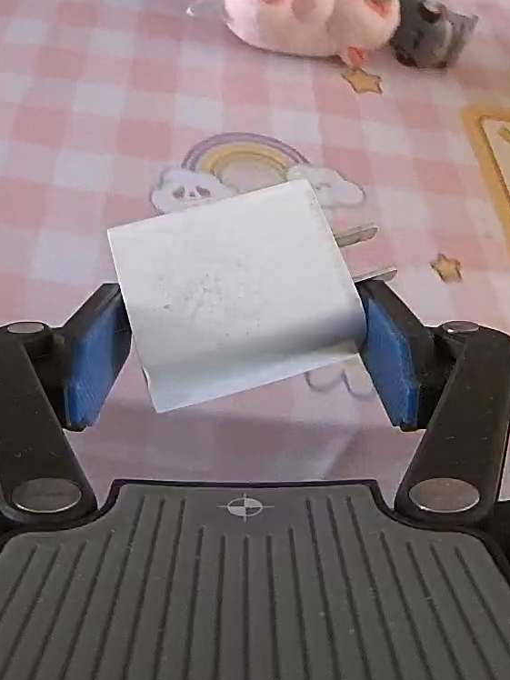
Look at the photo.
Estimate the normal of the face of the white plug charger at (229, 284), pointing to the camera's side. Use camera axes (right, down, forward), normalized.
(0.01, -0.31, -0.95)

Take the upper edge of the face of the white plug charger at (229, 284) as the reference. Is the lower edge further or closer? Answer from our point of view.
closer

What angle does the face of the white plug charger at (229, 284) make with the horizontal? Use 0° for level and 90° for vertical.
17°

